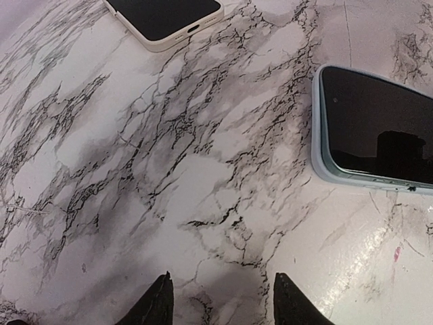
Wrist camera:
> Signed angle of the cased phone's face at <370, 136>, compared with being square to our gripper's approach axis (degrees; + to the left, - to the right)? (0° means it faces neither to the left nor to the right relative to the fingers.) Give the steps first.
Normal (right, down, forward): (-0.06, -0.31, -0.95)
Fingers: (0.02, -0.40, 0.92)
Result: 2
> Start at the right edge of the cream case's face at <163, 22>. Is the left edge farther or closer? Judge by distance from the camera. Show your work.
Normal (right, down, forward): (-0.10, -0.30, -0.95)
Result: farther
